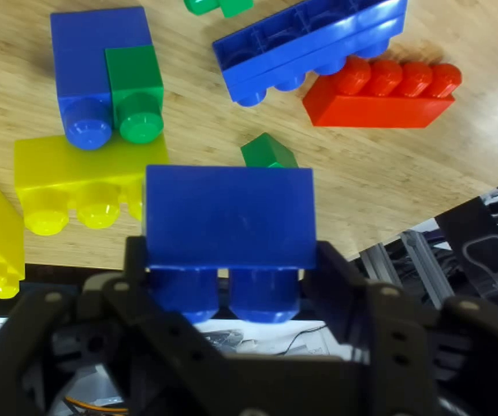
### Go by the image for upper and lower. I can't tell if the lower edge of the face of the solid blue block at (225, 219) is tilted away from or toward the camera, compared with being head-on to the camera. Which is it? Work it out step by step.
Normal (right, down, forward): (0.24, -0.32, -0.92)
Result: Toward the camera

